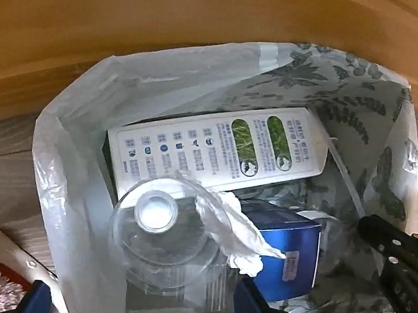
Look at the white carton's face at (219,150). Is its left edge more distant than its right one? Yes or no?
No
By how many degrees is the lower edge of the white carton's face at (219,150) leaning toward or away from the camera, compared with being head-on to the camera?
Toward by 13 degrees
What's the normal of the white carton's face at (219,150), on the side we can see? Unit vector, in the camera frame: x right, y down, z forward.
x=0.25, y=-0.19, z=-0.95
